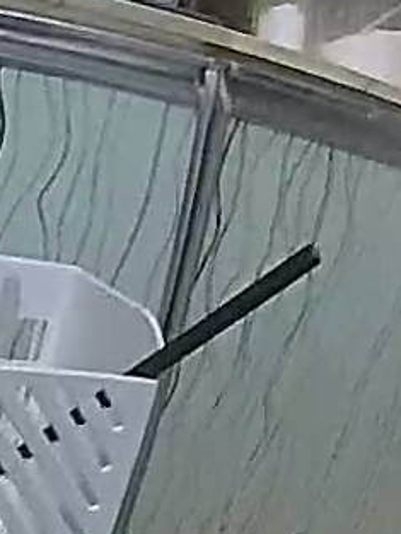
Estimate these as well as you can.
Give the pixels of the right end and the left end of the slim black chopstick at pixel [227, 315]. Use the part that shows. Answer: [318, 250] and [133, 379]
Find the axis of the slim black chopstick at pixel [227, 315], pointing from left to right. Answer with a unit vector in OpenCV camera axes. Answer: x=0.80, y=-0.56, z=-0.22
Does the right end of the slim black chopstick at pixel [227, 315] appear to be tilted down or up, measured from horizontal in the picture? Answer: Up.
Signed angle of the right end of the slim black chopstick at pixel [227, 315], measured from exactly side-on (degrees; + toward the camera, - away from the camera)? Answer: 13
